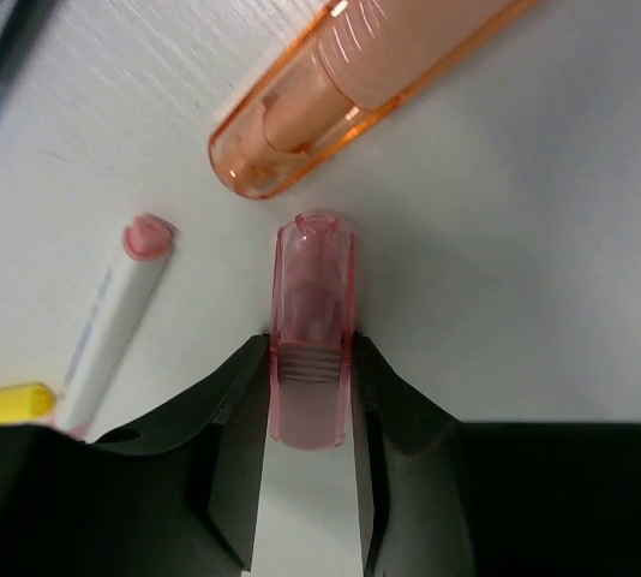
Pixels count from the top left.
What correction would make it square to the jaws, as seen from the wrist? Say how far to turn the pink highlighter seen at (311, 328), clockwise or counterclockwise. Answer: Turn it CCW by 4 deg
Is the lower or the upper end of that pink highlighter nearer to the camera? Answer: Upper
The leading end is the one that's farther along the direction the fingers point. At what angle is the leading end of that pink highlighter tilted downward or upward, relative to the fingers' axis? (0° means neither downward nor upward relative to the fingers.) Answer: Up by 61 deg
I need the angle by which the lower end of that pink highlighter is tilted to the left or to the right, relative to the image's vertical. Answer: Left by 2 deg
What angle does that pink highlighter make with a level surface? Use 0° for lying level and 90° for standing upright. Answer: 13 deg
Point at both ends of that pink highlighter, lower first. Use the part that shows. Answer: (306, 449) and (315, 212)
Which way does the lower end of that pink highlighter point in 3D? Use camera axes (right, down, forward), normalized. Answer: x=-0.04, y=0.93, z=0.36
